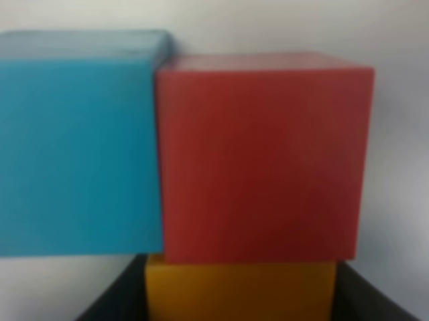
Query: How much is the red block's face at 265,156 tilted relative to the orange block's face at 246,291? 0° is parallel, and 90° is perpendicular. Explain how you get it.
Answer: Normal (right, down, forward): [0.04, 0.36, -0.93]
Other normal: [0.05, 0.39, -0.92]
Result: 2 degrees
